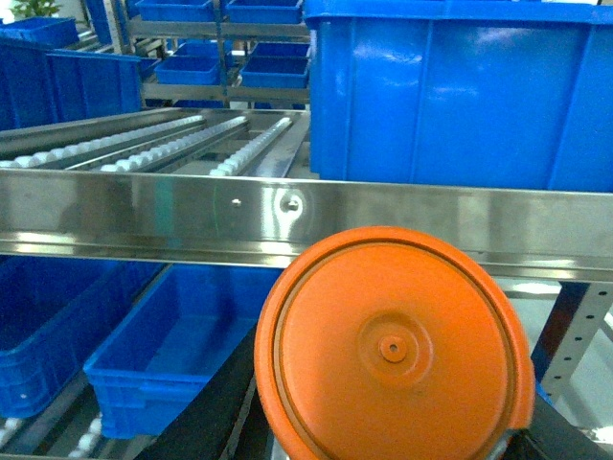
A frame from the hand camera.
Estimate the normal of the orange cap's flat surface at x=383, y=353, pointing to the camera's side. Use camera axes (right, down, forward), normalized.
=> x=-0.02, y=-0.19, z=-0.98
